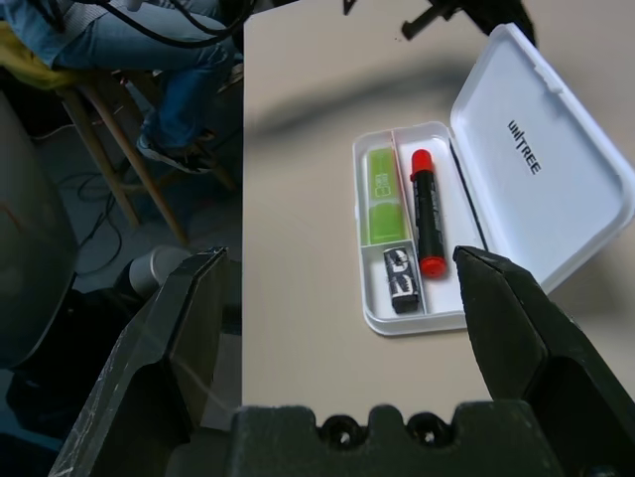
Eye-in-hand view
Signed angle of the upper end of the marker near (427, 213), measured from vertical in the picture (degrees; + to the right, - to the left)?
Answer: -6
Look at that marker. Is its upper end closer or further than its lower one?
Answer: Further
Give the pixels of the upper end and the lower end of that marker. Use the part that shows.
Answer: (420, 149) and (434, 277)
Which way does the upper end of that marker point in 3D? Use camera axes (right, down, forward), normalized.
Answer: [0.11, -0.76, 0.64]
